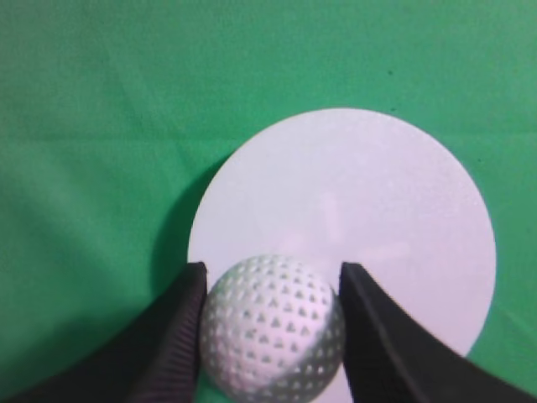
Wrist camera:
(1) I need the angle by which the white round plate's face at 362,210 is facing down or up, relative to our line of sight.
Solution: 3 degrees down.
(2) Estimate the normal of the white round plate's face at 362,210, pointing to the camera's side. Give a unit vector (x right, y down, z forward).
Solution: (-0.06, 0.04, -1.00)
